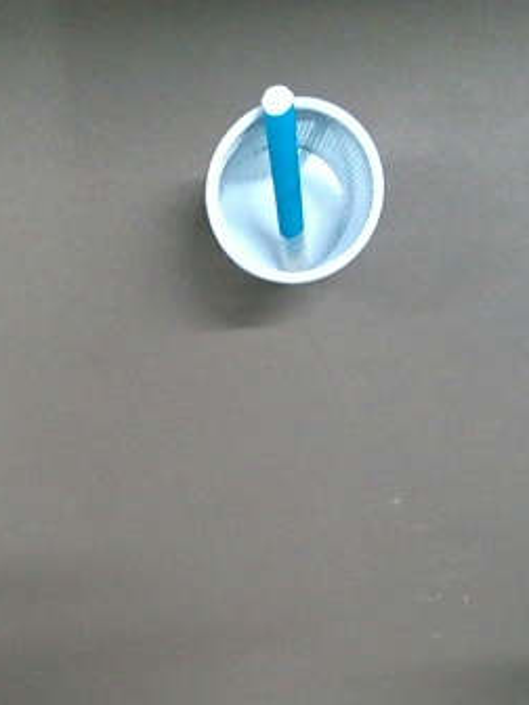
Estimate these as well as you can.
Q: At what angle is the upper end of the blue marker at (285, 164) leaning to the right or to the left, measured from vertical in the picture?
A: to the left by 6 deg
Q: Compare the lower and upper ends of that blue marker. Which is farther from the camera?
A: the lower end
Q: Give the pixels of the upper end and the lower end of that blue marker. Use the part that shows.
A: (276, 86) and (292, 238)
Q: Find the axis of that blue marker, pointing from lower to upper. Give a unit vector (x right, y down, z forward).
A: [-0.10, -0.51, -0.85]
